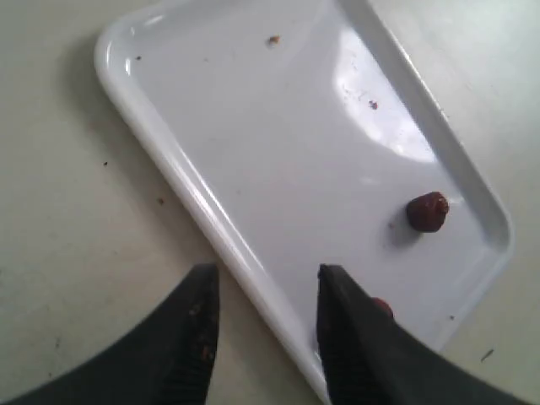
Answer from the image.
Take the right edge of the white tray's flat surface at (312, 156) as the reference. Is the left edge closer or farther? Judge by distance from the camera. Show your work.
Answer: Normal (right, down, forward): (0.42, -0.17, -0.89)
Result: closer
